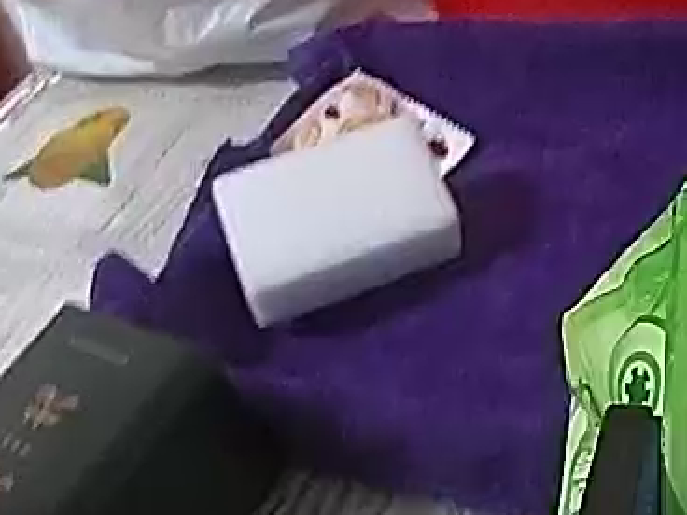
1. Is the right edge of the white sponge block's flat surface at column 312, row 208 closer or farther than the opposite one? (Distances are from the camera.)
Closer.
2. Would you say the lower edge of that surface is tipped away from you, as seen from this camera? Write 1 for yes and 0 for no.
0
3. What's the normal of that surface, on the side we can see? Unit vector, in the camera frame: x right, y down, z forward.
x=-0.25, y=-0.37, z=-0.90
